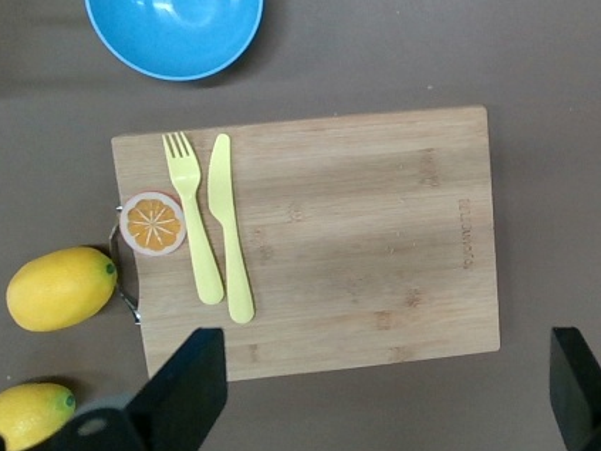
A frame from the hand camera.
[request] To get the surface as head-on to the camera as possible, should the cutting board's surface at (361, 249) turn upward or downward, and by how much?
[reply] turn it 20° up
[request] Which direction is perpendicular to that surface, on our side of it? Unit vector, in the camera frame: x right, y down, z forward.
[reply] [-0.13, 0.30, -0.95]
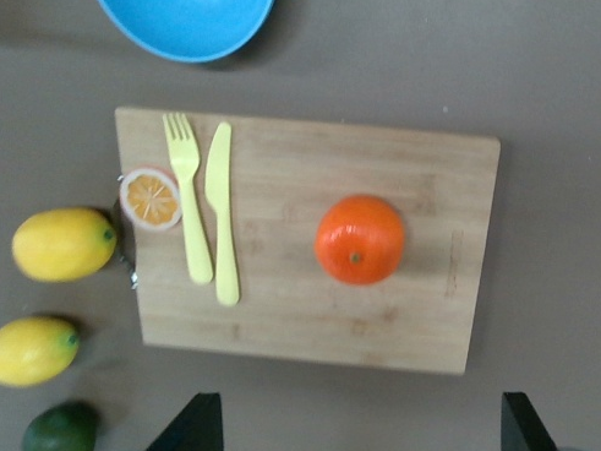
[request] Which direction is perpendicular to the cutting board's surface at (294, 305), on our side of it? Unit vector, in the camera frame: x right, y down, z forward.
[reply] [-0.21, 0.35, -0.91]
